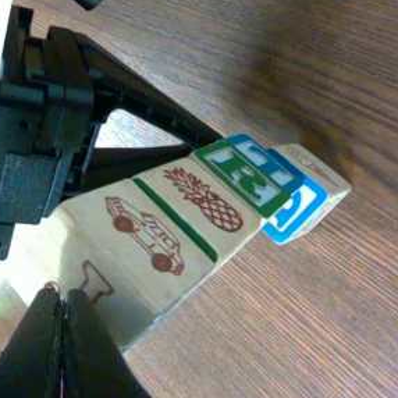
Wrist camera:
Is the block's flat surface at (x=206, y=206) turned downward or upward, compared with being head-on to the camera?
Upward.

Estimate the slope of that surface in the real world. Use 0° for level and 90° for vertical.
85°.

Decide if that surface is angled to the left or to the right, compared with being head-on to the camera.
To the right.

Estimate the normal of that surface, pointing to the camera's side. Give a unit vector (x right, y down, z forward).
[0.53, -0.67, -0.51]

